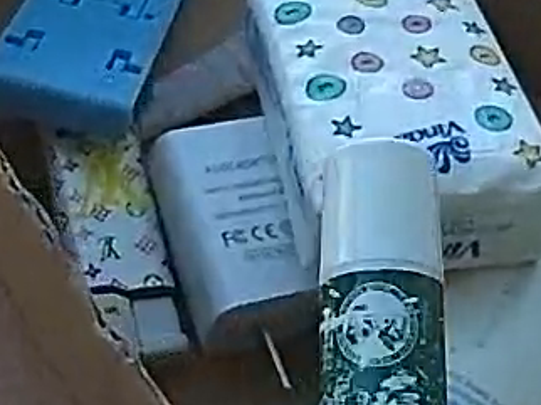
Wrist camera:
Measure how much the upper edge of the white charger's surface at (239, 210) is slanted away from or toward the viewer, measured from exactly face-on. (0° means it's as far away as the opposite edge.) 33 degrees away from the viewer
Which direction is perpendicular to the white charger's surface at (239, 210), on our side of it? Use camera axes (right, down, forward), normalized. [0.12, -0.54, -0.83]
